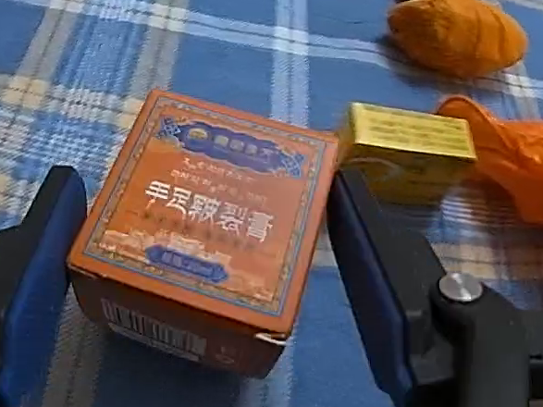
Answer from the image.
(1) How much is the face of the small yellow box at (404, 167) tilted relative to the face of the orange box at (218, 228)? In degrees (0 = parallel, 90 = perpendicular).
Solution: 82°
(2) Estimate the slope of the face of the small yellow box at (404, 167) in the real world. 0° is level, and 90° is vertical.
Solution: 83°
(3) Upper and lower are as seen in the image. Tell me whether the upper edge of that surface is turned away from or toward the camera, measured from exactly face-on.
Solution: Toward the camera
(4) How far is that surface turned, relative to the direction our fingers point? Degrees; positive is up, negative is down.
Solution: -22
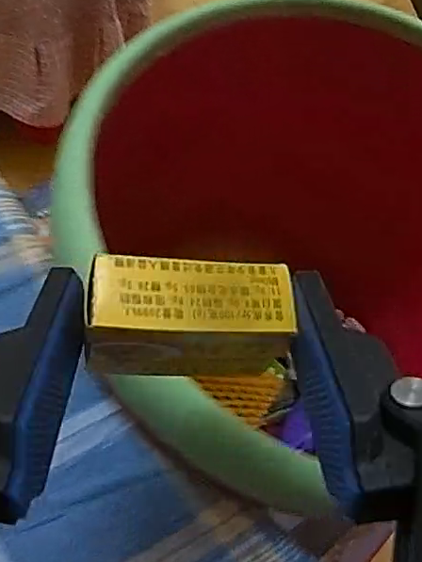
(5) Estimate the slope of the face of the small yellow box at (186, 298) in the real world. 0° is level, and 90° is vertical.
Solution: 4°
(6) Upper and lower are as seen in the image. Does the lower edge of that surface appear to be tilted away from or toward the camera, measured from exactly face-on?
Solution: Toward the camera
